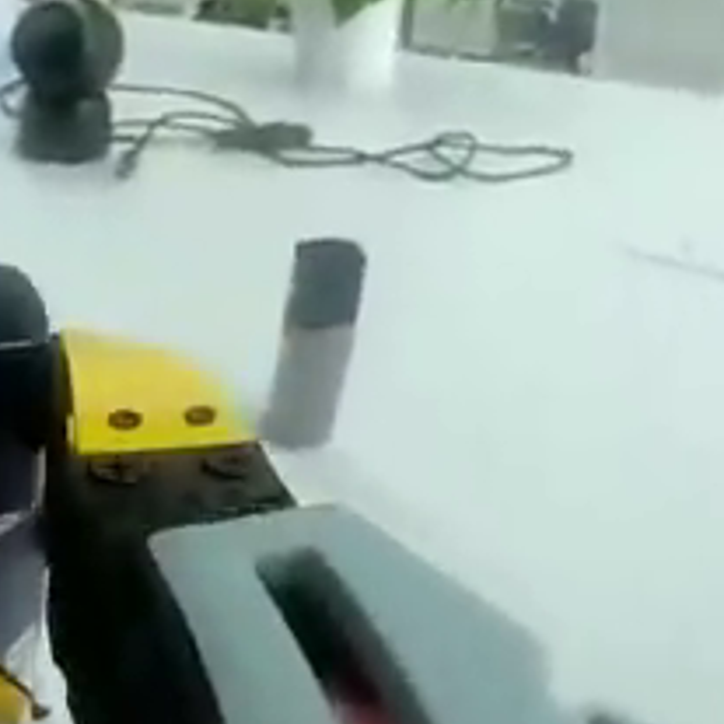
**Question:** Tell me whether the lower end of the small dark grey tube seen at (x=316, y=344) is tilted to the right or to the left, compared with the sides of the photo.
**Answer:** Left.

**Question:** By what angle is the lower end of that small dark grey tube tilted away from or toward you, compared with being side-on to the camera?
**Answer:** 27 deg away.

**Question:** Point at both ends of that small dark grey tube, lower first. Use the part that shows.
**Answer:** (x=294, y=449) and (x=332, y=238)

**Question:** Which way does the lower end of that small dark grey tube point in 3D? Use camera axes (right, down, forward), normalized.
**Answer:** (-0.13, 0.88, 0.46)

